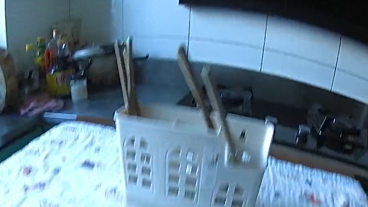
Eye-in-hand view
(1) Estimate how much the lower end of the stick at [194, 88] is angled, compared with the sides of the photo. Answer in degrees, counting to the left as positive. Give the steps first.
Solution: Ends: lower [211, 130]; upper [176, 47]
Result: -22
